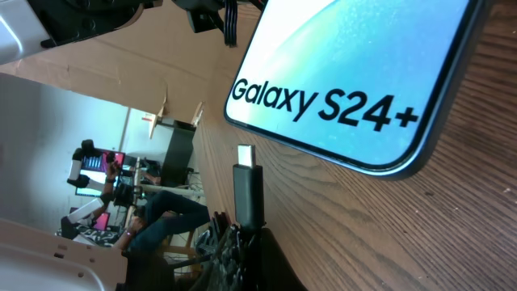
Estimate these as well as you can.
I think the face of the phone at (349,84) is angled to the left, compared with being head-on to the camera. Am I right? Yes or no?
yes

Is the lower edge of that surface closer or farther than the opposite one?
closer

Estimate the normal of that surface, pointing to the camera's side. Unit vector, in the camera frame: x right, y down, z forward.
x=-0.71, y=-0.20, z=-0.67

